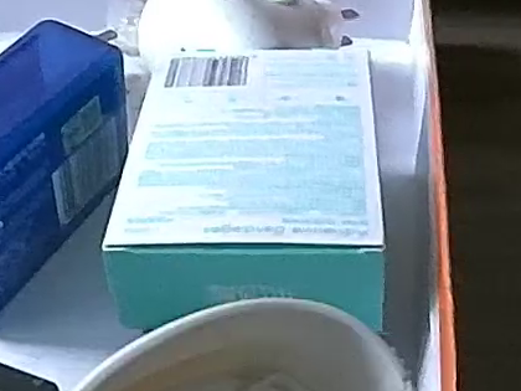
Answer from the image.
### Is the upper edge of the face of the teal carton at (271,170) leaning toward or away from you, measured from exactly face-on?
away from me

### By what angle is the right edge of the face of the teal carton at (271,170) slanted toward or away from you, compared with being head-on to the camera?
4° toward me

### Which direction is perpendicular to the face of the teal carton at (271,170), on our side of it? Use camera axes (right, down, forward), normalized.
[-0.05, -0.79, -0.62]

